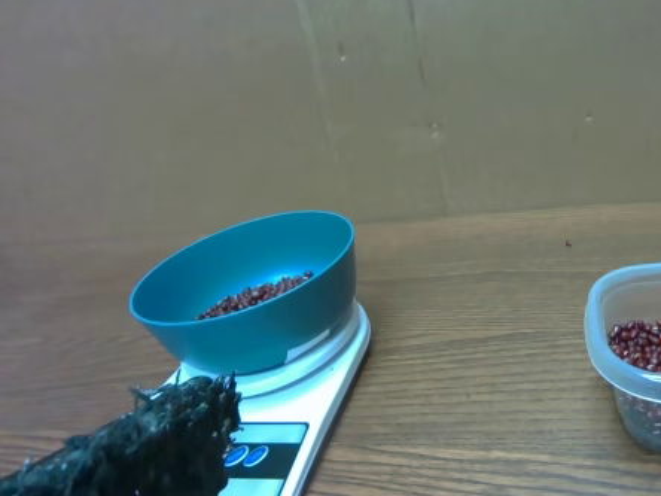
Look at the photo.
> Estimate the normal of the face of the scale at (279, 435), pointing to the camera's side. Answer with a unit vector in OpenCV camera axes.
[-0.29, -0.83, -0.48]
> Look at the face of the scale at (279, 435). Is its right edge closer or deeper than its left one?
Closer.
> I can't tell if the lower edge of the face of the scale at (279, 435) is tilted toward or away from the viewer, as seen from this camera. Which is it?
Toward.
